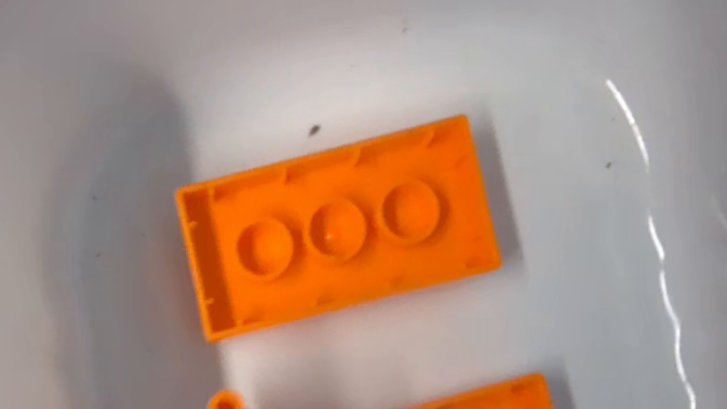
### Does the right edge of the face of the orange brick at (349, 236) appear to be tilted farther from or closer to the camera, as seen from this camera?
farther from the camera

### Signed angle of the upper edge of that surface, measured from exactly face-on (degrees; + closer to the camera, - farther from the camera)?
-8

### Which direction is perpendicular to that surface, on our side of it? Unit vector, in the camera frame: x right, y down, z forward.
[0.17, -0.18, -0.97]

